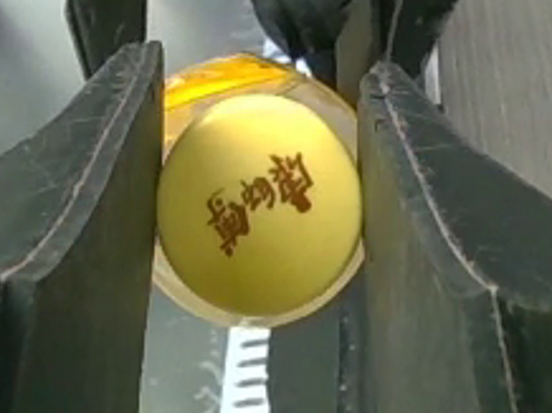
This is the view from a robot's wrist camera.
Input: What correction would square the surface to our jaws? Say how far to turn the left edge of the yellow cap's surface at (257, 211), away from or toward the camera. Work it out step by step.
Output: Normal (right, down, forward): (-0.02, 0.11, -0.99)
Line between the fingertips: (1.00, 0.01, 0.00)
Result: Turn it toward the camera by 1 degree.
